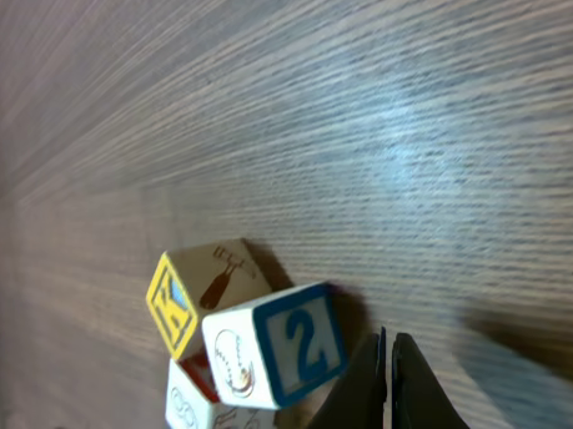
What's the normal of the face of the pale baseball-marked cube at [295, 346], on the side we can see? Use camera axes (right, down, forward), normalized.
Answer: x=0.57, y=-0.23, z=-0.79
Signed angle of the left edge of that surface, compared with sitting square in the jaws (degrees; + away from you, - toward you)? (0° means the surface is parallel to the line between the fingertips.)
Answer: -48
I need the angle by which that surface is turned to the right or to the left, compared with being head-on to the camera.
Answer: right by 36 degrees
